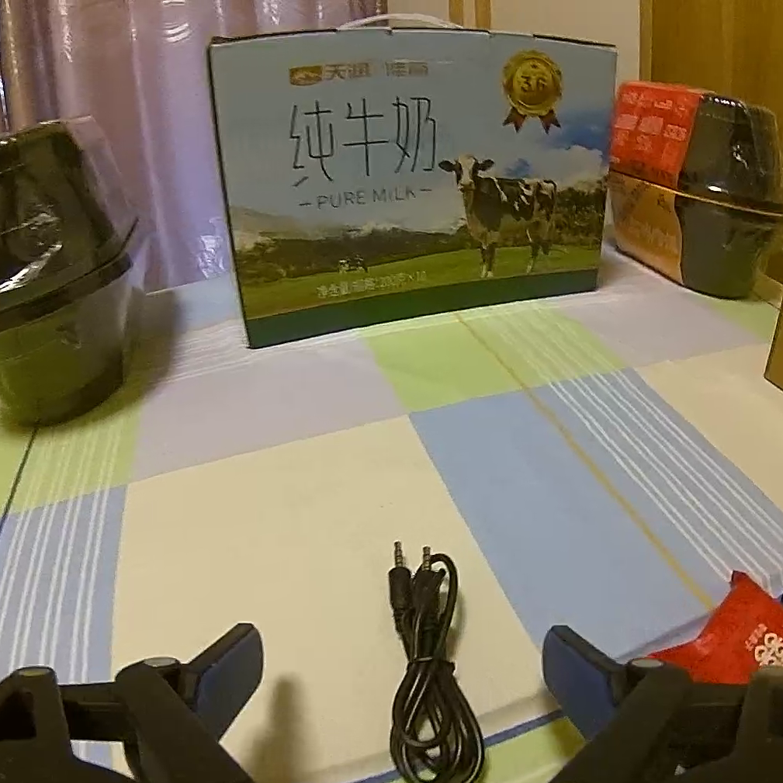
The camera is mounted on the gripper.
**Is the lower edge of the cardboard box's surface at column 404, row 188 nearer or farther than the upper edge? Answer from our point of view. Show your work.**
Normal (right, down, forward): (0.34, 0.46, -0.82)
Result: Farther

